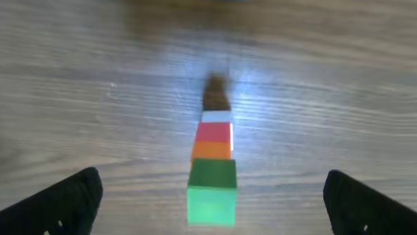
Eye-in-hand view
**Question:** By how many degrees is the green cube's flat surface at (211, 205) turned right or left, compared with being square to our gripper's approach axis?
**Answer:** 5° left

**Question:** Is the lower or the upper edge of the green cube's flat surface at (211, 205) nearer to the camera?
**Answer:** upper

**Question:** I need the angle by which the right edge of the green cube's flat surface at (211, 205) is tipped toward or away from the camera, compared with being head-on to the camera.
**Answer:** 7° toward

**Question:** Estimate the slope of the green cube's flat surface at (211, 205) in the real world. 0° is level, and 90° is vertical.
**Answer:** 7°

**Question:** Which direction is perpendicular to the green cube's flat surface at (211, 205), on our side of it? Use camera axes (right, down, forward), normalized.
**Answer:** (-0.11, 0.32, -0.94)

